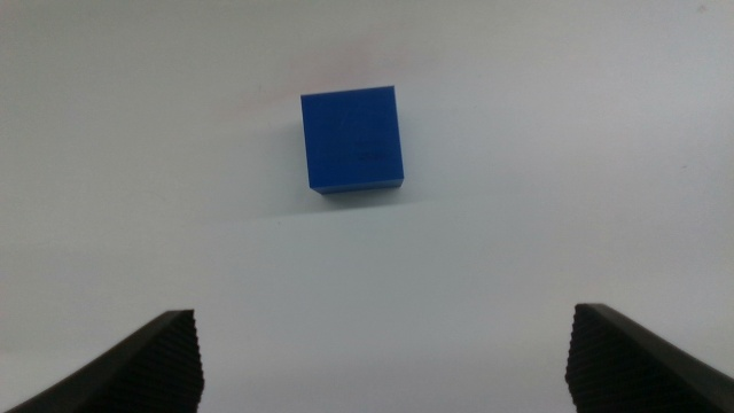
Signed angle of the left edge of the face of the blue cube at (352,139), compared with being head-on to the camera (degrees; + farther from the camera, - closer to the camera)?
2
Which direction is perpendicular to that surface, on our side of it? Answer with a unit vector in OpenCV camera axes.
x=0.00, y=-0.04, z=-1.00
